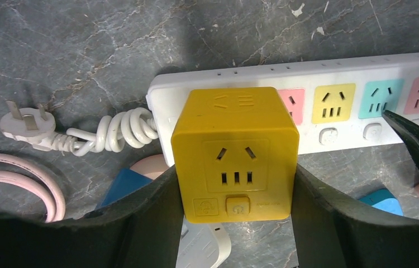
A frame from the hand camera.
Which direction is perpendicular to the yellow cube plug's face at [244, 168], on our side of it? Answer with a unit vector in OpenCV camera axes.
[-0.08, 0.45, -0.89]
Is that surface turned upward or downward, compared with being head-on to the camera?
downward
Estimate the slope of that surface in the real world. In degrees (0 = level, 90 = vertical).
6 degrees
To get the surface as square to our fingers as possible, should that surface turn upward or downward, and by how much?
turn it 24 degrees downward
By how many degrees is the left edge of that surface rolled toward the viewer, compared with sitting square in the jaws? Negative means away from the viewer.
2
